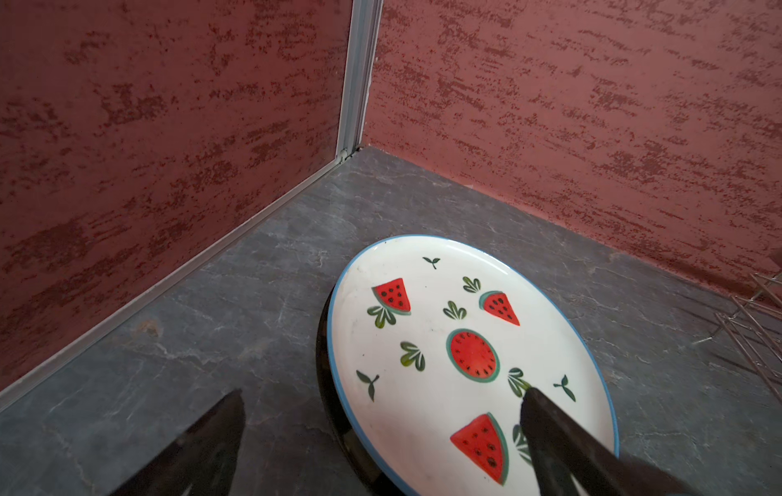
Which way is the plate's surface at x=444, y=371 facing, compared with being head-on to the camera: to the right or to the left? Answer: right
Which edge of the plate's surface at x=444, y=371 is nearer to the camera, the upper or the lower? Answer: lower
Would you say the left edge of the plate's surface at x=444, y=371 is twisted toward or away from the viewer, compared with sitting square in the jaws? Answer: toward
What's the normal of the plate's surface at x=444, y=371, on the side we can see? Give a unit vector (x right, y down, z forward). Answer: x=0.29, y=-0.74, z=-0.61
